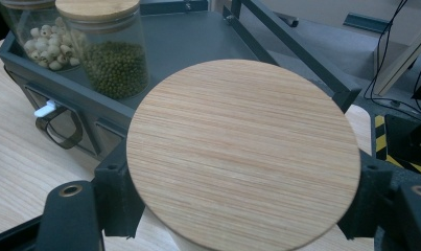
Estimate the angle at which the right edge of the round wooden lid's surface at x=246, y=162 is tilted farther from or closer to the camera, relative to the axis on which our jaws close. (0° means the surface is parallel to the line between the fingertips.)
closer to the camera by 1 degree
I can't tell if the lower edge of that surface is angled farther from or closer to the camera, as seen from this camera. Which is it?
closer to the camera
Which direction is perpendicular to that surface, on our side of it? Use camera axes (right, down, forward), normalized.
(-0.01, -0.54, -0.84)
